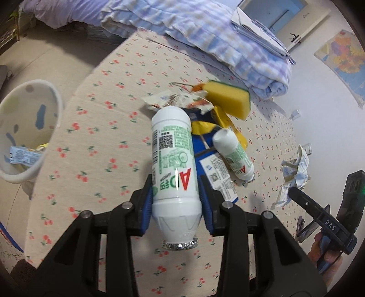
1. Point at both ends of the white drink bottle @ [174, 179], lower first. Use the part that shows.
[181, 250] and [169, 106]
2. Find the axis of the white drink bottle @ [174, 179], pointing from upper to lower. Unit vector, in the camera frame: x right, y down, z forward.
(0.10, 0.90, -0.42)
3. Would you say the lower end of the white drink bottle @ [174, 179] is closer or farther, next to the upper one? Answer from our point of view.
Closer
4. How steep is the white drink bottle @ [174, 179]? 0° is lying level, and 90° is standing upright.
5 degrees
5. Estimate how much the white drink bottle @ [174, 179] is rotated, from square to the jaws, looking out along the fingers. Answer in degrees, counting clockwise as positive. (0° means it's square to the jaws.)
-7
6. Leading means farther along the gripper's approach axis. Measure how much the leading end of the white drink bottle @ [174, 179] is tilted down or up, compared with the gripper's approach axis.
48 degrees up
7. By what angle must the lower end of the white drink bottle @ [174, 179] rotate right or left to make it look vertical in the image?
Turn it 5 degrees left
